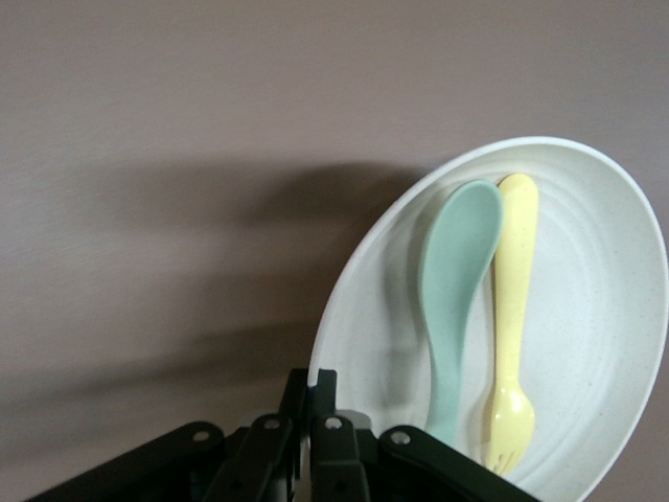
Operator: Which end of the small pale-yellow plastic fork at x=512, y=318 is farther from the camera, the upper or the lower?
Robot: The lower end
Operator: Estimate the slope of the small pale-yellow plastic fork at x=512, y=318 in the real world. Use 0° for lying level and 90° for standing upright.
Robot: 6 degrees
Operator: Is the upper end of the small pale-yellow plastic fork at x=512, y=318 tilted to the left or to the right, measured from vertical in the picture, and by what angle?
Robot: To the right by 2 degrees
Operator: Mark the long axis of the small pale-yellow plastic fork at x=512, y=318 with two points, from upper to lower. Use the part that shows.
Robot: x=517, y=174 and x=506, y=476
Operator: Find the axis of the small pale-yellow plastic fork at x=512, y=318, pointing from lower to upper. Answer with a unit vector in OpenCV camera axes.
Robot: [-0.08, -0.97, -0.25]
